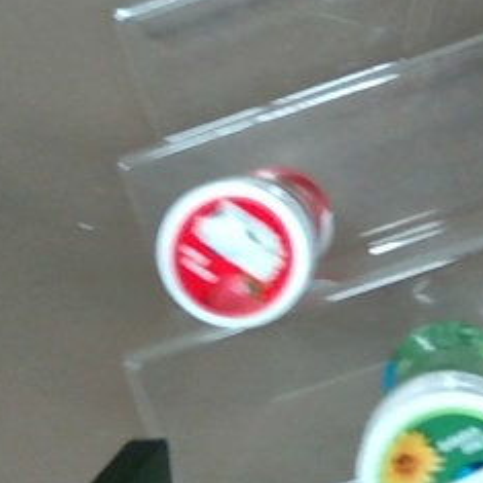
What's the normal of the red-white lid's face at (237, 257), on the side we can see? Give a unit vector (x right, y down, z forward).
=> [-0.22, 0.18, -0.96]
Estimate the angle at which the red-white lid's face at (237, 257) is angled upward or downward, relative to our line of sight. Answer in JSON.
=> {"direction": "down", "degrees": 12}
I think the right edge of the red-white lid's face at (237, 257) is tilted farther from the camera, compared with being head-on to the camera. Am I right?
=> no
